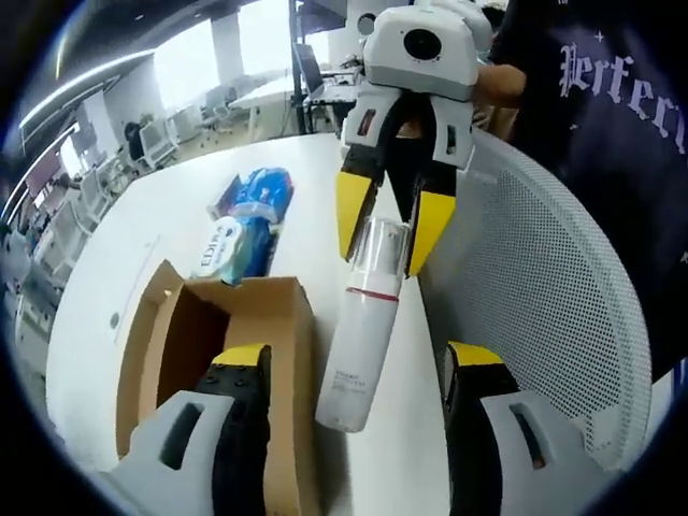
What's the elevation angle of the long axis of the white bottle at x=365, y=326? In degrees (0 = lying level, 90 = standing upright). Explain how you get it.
Ends: upper x=387, y=219; lower x=340, y=431
Axis, lower to upper (right, down, forward): (0.22, -0.95, 0.20)
Up: (-0.06, -0.62, -0.78)
Result: 25 deg
